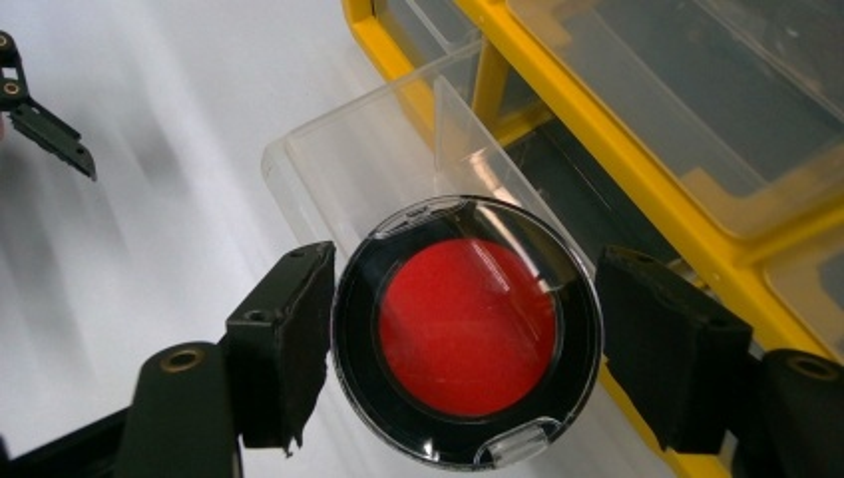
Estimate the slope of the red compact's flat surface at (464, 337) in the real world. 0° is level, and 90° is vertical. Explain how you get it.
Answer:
Normal (right, down, forward): (-0.01, -0.27, -0.96)
Up: (0.01, -0.36, -0.93)
Result: 6°.
